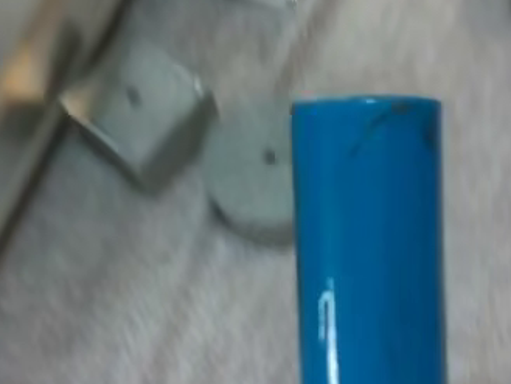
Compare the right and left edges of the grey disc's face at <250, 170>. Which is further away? Left.
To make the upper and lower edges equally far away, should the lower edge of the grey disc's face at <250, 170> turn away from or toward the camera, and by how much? Turn it away from the camera by 23°.
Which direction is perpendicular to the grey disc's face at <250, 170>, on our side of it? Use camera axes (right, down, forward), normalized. [-0.21, -0.35, -0.91]
